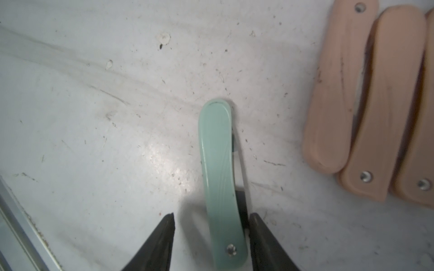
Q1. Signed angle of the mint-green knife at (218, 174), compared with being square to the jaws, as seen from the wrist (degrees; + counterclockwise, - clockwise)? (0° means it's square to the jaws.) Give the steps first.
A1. Ends: upper (210, 99); lower (229, 268)
Axis, lower to upper (right, down, forward): [-0.12, -0.99, 0.08]
Fingers: [-0.02, -0.45, 0.89]
Result: 8

